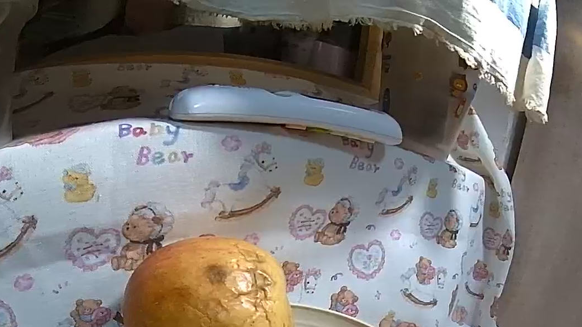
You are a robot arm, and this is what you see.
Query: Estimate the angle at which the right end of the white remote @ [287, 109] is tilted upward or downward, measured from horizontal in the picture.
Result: 8 degrees down
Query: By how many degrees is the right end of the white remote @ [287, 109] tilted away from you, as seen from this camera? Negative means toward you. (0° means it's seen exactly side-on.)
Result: 26
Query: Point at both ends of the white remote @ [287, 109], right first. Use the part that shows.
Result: [402, 135] and [169, 103]
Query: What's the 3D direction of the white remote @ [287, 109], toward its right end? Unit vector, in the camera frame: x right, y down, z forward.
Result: [0.90, 0.07, 0.43]
